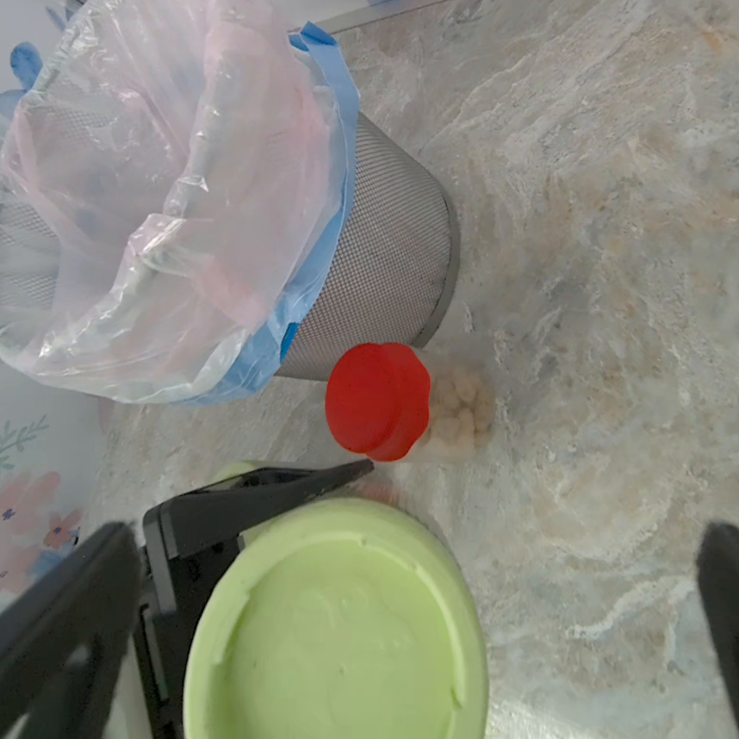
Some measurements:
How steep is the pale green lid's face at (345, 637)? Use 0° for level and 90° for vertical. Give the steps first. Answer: Normal (right, down, forward): [-0.22, -0.03, -0.97]
Up: [-0.63, -0.14, -0.77]
Result: 27°
